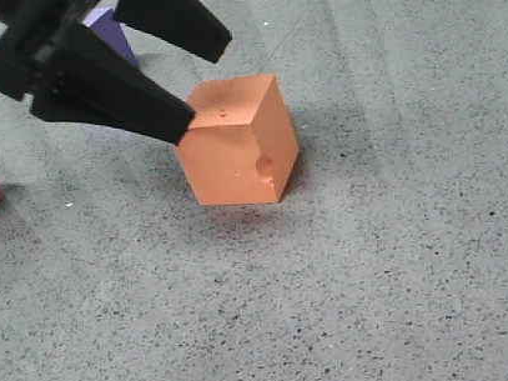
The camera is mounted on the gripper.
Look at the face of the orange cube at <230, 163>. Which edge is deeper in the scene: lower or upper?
Lower

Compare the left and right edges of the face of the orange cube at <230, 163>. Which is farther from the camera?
Left

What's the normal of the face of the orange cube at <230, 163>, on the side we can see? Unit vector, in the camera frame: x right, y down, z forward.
(-0.29, 0.63, -0.72)

